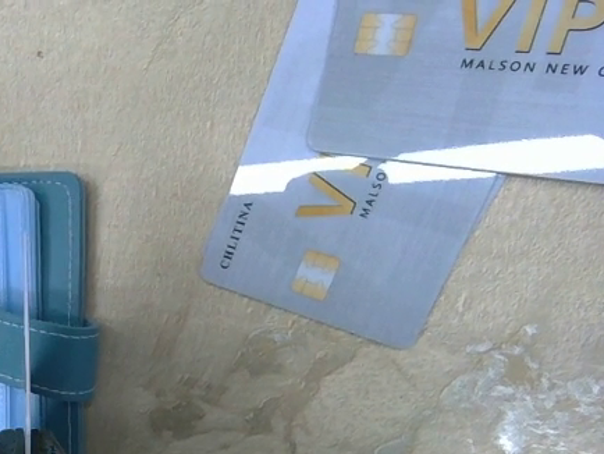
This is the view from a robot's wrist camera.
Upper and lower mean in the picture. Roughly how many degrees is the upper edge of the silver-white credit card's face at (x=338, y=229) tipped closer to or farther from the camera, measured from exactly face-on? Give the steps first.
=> Normal (right, down, forward): (-0.01, 0.01, -1.00)
Result: Closer to the camera by 1°.
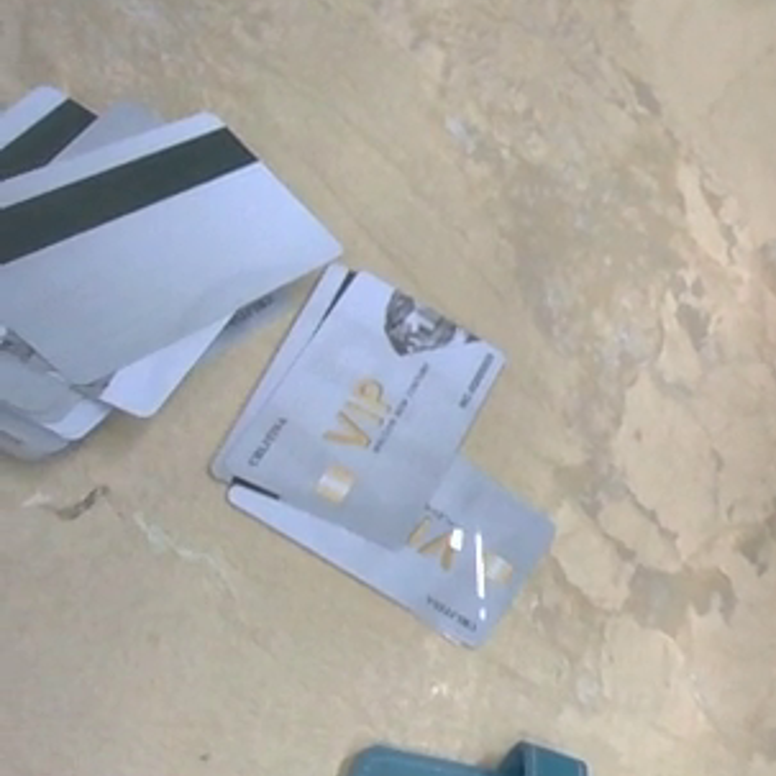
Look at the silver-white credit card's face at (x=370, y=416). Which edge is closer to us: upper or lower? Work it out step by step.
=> Normal (right, down, forward): (0.36, -0.37, -0.86)
Result: The lower edge.
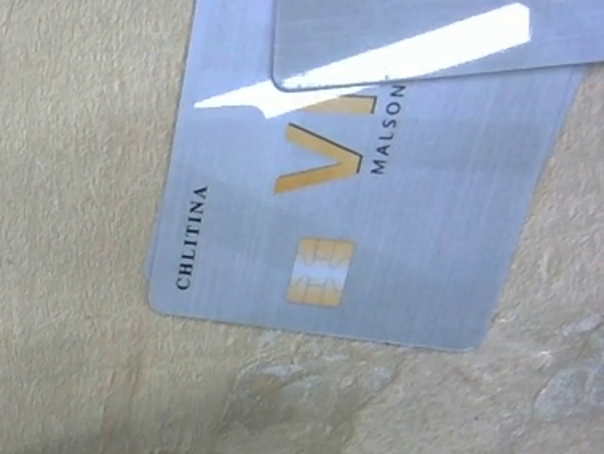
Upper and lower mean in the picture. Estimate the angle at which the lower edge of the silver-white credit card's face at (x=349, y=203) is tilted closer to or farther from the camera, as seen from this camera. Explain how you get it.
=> Normal (right, down, forward): (0.17, 0.06, -0.98)
Result: Farther from the camera by 2°.
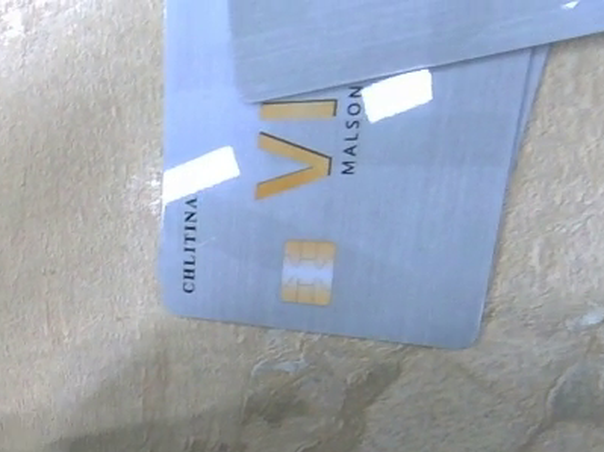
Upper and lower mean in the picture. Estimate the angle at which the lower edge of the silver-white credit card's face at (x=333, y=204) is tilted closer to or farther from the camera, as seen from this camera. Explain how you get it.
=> Normal (right, down, forward): (-0.22, 0.13, -0.97)
Result: Farther from the camera by 6°.
